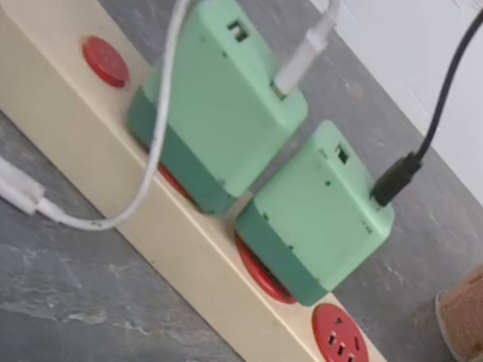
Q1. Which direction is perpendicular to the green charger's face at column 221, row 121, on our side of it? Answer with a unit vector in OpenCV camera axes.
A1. [-0.32, 0.34, -0.88]

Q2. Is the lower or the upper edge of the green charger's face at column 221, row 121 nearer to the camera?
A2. The upper edge.

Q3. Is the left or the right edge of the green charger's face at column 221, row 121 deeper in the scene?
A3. The left edge.

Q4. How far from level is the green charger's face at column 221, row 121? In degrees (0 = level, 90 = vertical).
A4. 89°.

